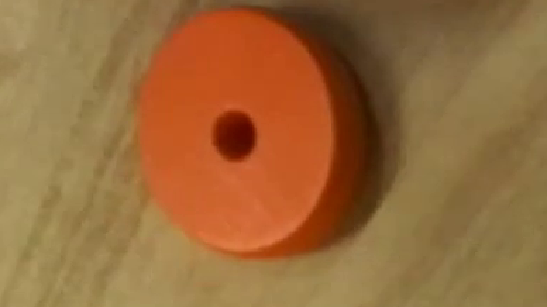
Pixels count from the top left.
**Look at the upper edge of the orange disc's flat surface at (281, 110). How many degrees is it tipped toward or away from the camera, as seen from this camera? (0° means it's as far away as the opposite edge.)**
6° away

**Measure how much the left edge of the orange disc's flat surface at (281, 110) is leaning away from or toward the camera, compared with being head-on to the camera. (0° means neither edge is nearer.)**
31° away

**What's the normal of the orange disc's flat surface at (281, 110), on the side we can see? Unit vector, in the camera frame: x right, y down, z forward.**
x=-0.53, y=-0.06, z=-0.85

